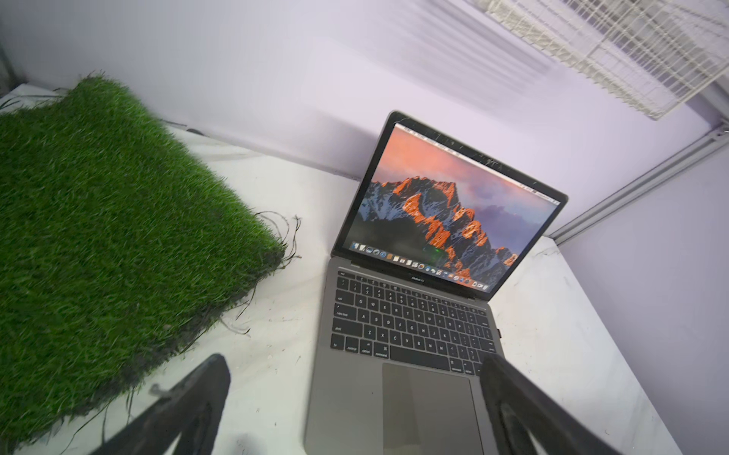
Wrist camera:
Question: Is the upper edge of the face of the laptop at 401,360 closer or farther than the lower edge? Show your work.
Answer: Normal (right, down, forward): x=0.41, y=-0.57, z=-0.71
Result: farther

